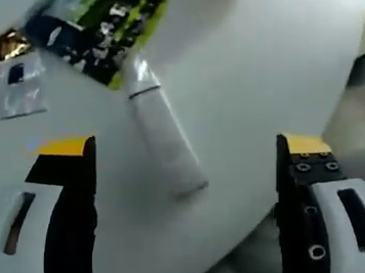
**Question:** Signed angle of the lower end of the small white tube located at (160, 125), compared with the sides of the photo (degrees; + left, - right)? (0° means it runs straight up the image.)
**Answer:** -24

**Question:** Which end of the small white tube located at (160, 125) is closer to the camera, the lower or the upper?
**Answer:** The lower end.

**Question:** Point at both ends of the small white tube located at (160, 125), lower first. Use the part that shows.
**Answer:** (192, 192) and (131, 56)

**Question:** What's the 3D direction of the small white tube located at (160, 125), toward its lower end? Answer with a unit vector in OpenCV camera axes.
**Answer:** (0.42, 0.90, -0.10)

